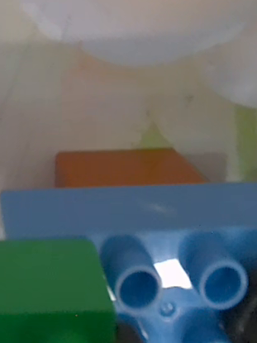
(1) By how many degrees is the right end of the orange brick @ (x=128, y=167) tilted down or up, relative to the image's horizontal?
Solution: 2 deg up
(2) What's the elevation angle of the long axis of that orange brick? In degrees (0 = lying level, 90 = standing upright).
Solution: 5 deg
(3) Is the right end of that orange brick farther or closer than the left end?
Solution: Farther
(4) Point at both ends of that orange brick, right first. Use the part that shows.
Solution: (x=204, y=165) and (x=56, y=170)
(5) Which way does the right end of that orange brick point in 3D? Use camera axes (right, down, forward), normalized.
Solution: [0.92, -0.05, 0.38]
